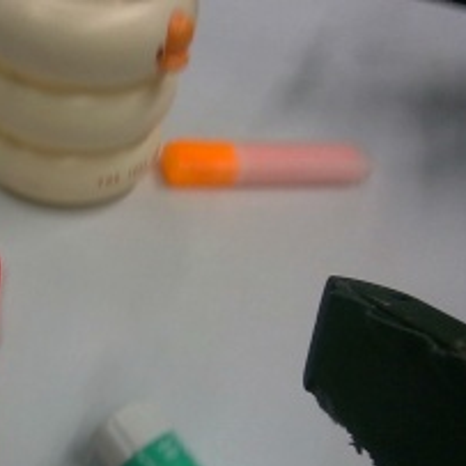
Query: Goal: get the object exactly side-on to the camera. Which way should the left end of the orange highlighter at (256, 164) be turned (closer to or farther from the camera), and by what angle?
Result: turn it 32 degrees farther from the camera
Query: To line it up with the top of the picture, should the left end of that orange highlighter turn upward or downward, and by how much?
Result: 0 degrees
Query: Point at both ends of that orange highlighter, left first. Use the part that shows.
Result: (159, 165) and (369, 164)
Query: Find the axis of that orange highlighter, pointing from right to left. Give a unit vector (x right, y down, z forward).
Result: x=-0.87, y=0.01, z=-0.49
